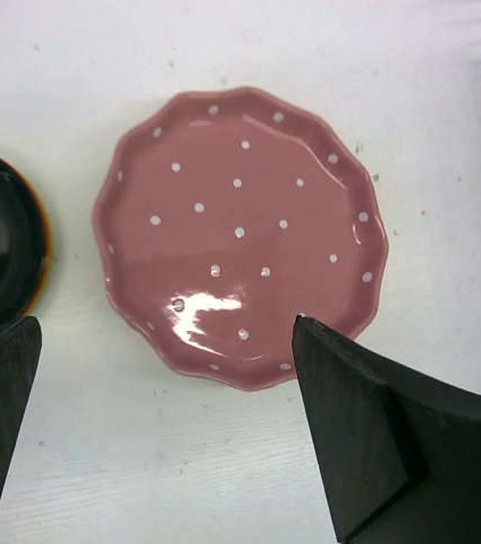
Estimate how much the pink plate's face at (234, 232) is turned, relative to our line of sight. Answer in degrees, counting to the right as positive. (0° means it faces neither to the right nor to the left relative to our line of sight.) 19
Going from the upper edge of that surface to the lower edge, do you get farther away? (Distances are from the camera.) no
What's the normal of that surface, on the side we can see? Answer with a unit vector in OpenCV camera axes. [0.33, -0.12, -0.93]
